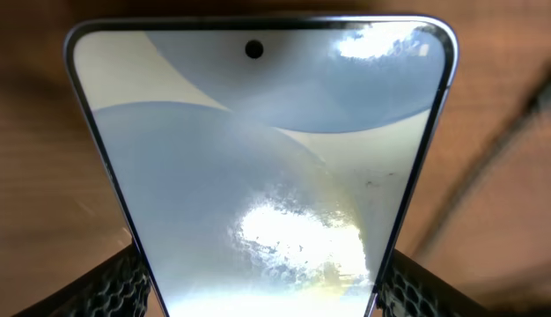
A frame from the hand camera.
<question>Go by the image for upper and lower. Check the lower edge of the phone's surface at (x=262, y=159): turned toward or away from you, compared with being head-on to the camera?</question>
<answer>Away.</answer>
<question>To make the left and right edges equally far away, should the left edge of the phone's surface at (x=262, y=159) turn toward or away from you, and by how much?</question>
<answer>Turn it toward me by 3 degrees.</answer>
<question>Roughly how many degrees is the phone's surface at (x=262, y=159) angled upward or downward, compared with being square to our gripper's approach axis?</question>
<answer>Down by 4 degrees.</answer>
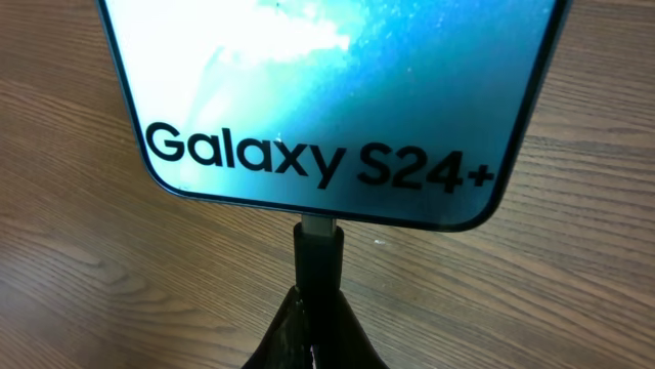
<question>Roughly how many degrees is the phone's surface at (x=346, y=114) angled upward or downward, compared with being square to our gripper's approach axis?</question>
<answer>Down by 4 degrees.</answer>
